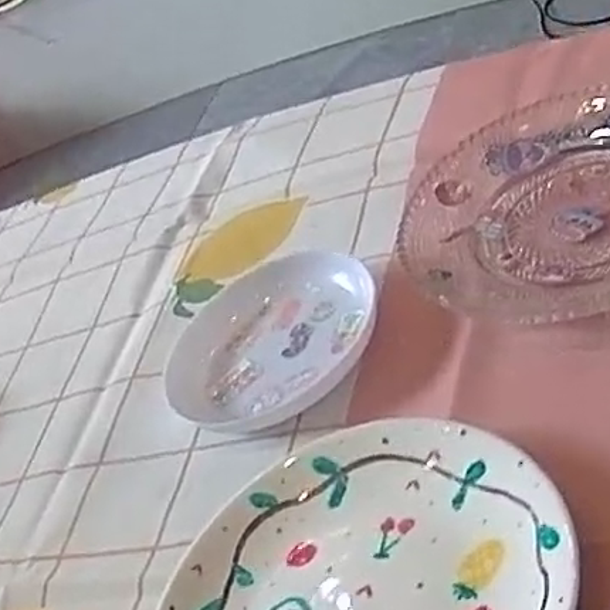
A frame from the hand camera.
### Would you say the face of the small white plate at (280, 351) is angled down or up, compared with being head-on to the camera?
up

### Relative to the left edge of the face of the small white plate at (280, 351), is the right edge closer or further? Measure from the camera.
closer

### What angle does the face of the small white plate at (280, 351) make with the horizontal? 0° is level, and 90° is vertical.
0°

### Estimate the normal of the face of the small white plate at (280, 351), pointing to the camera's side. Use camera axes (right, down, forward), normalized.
[-0.46, -0.69, -0.56]

